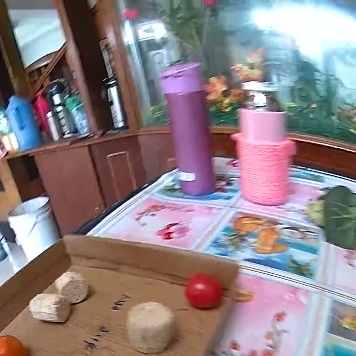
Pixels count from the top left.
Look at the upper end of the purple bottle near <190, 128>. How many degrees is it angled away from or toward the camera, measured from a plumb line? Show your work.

Ends: upper <178, 63>; lower <199, 195>
Axis, lower to upper (right, down, forward): (-0.11, -0.95, -0.28)
Up: (-0.09, -0.95, -0.29)
Result: 1° away from the camera

